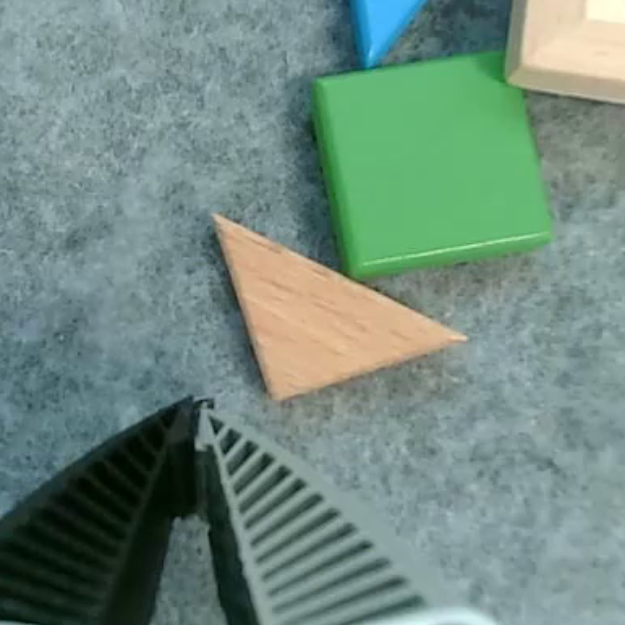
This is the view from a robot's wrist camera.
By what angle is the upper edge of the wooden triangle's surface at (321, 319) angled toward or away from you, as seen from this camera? away by 3°
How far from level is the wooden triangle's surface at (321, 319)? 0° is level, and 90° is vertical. 1°
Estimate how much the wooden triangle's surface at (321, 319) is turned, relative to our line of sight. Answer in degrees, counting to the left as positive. -4
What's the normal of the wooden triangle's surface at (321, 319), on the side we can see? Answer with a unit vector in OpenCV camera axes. (0.06, -0.07, -1.00)
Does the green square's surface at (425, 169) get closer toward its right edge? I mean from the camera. no
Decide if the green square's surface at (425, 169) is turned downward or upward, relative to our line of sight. up
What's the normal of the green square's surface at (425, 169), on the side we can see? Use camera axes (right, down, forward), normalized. (0.09, -0.09, -0.99)
